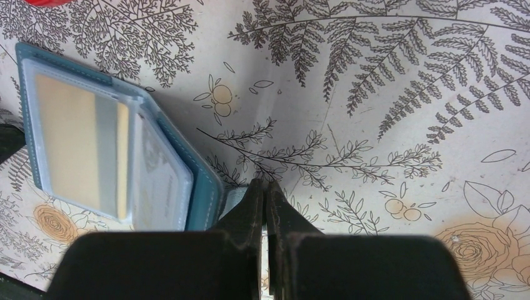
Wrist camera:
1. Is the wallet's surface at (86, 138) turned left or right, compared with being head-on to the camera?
Left.
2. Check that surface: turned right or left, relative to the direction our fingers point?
Left.
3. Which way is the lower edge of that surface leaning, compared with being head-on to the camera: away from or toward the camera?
Away from the camera.
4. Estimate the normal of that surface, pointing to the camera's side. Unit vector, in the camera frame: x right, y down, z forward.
[-0.24, 0.44, -0.87]
